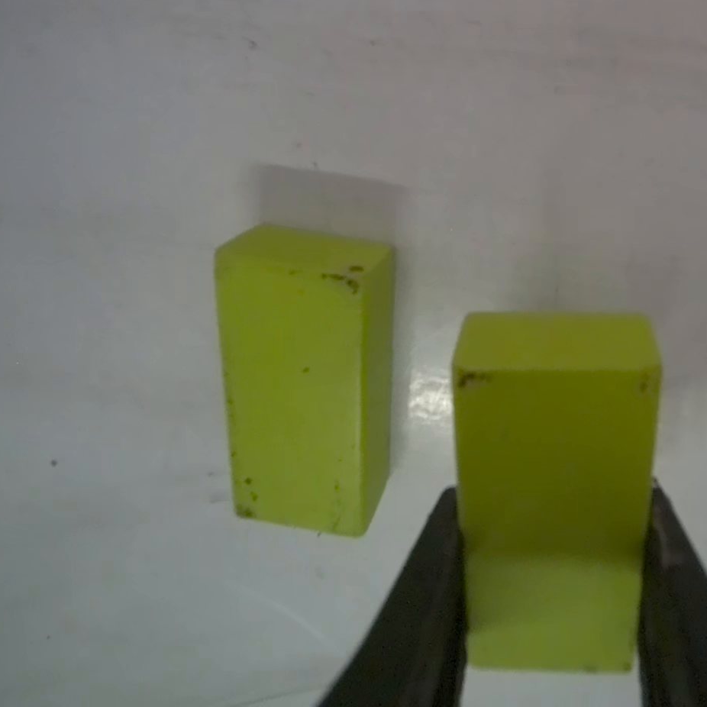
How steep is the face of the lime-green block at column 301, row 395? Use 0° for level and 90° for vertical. 1°
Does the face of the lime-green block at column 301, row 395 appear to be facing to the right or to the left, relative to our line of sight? to the left
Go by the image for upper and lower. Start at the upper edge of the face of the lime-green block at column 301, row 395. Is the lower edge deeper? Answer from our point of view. yes
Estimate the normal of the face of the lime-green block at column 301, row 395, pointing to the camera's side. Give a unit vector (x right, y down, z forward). (-0.39, 0.50, -0.77)
